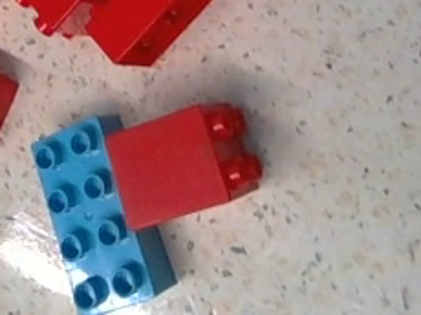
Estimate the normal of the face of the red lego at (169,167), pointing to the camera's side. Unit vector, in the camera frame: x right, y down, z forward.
[-0.33, 0.10, -0.94]
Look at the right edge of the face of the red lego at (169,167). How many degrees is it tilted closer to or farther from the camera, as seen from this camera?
Closer by 22 deg
